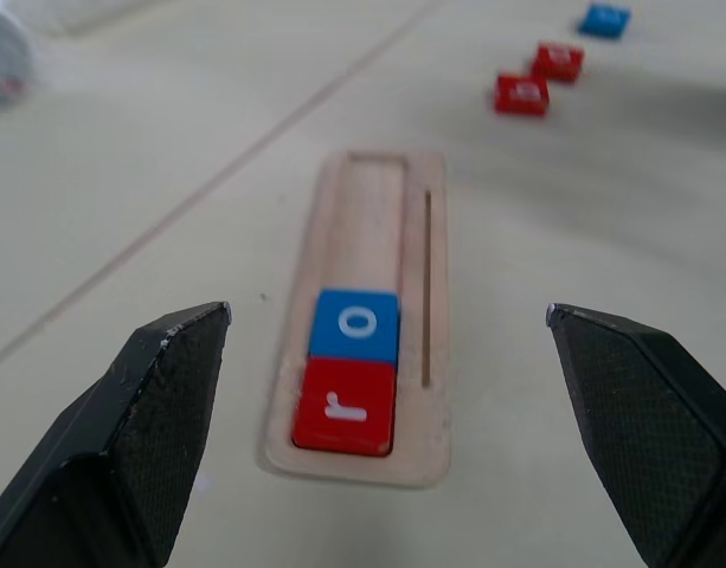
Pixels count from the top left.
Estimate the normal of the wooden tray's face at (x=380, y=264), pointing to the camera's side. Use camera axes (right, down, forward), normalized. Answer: [0.01, -0.66, -0.75]
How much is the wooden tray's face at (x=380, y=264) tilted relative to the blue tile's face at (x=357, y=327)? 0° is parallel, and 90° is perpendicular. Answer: 2 degrees
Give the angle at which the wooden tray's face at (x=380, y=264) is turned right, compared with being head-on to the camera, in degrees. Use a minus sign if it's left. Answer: 3
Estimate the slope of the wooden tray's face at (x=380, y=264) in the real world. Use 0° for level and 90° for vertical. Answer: 1 degree
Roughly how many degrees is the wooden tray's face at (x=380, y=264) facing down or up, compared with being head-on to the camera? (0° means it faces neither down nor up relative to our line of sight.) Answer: 44 degrees up
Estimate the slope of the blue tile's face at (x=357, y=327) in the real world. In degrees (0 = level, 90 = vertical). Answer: 3 degrees
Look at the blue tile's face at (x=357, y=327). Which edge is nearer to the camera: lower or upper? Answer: lower
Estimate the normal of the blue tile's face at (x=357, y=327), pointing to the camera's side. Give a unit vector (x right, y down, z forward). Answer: [0.01, -0.68, -0.73]
